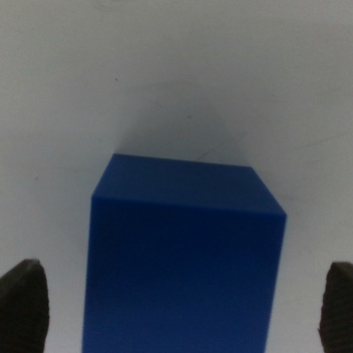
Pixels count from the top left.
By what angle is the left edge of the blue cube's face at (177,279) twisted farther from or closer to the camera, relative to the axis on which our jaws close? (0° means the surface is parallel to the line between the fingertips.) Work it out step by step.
Normal (right, down, forward): (0.02, 0.27, -0.96)
Line between the fingertips: (1.00, 0.01, 0.03)
Result: 0°.
